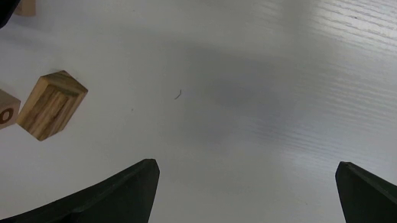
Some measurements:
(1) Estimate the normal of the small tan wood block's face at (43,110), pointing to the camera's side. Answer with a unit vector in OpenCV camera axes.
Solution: (-0.30, 0.30, -0.91)
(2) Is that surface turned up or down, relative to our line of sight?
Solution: down
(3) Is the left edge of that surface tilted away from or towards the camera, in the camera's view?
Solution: away
